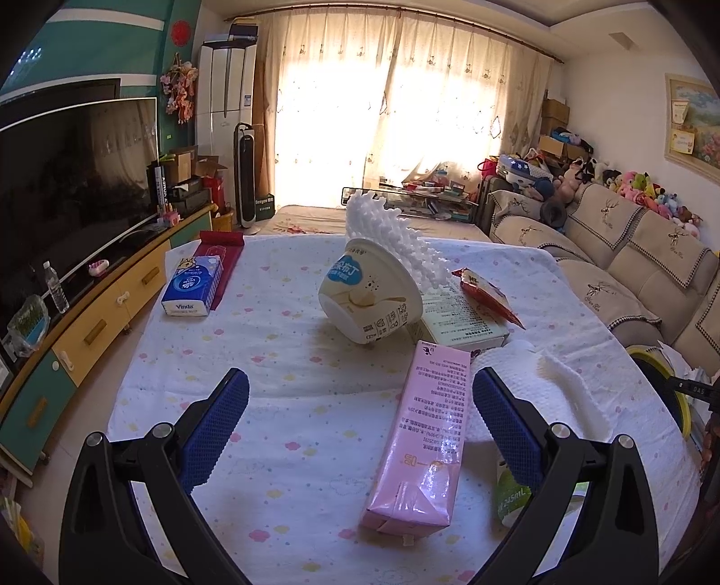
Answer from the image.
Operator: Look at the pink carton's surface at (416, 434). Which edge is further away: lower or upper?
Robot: Upper
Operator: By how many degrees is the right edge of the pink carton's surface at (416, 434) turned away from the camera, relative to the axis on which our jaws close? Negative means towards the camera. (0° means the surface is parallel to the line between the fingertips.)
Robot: 4
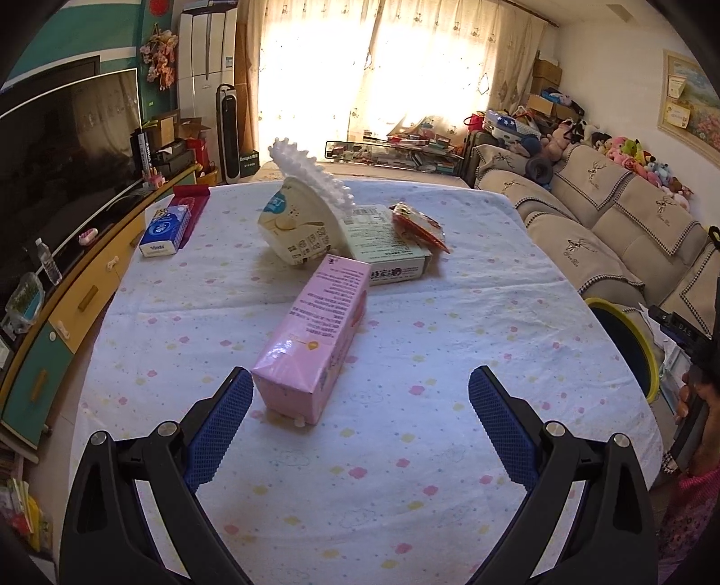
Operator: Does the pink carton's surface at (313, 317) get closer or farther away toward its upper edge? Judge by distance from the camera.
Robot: Farther away
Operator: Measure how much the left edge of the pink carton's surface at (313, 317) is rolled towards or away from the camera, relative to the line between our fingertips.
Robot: Towards by 4 degrees
